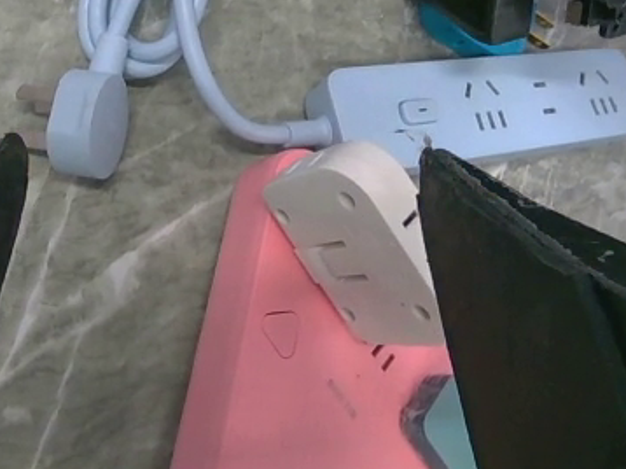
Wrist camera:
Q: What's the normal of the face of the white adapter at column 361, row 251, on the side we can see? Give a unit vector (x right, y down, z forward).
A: (-0.62, 0.59, -0.52)
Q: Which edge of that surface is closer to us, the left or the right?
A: The right edge
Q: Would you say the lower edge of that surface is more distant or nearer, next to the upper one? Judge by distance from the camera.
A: More distant
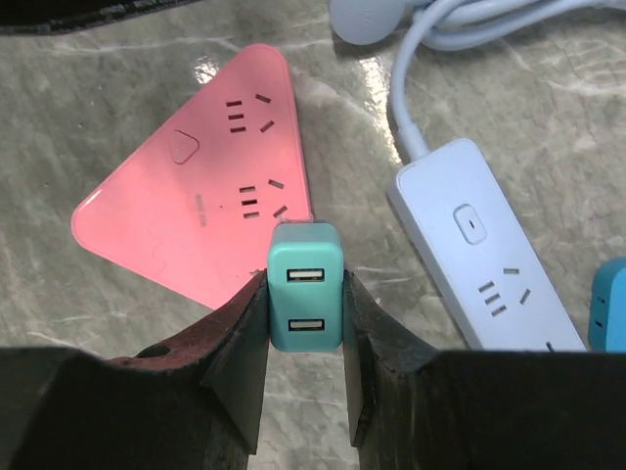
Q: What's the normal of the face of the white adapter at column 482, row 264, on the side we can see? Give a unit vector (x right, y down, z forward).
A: (-0.03, 0.01, -1.00)
